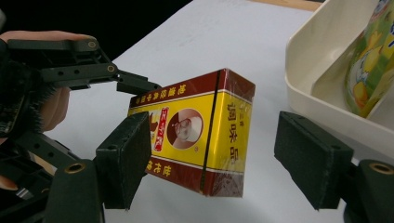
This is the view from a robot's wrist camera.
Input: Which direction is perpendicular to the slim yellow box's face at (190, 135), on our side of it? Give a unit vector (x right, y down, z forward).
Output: (-0.72, -0.25, -0.64)
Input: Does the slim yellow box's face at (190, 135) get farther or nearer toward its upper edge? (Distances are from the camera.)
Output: Farther.
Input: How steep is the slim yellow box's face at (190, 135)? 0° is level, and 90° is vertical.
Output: 33 degrees.
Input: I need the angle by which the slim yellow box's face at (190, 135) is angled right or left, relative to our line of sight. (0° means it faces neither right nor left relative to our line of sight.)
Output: Left by 49 degrees.
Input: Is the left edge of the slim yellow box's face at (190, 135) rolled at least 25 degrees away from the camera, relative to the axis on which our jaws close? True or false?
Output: True.
